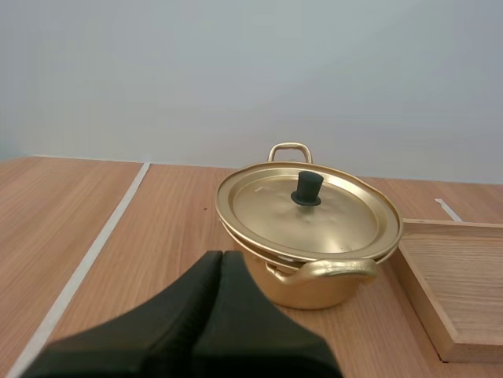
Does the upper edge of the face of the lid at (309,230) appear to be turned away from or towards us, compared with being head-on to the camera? Away.
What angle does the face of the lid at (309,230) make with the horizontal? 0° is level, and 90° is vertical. 2°.
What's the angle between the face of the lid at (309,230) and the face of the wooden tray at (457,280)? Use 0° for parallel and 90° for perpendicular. 2°.
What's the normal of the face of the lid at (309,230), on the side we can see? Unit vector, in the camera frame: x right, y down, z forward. (0.06, -0.87, -0.49)
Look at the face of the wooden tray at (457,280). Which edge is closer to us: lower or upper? Lower.
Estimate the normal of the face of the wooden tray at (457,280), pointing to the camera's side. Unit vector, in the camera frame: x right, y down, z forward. (0.06, -0.85, -0.52)
